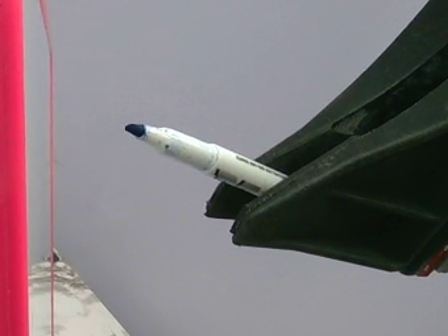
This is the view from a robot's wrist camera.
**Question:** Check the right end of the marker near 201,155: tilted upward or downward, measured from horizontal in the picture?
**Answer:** downward

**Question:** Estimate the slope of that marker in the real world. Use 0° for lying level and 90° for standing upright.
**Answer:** 10°

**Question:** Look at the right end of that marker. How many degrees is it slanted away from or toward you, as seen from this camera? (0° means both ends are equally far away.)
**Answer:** 44° away from me

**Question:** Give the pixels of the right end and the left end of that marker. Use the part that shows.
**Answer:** 278,189 and 127,124

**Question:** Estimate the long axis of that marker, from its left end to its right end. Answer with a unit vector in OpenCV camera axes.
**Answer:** (0.63, 0.29, 0.72)

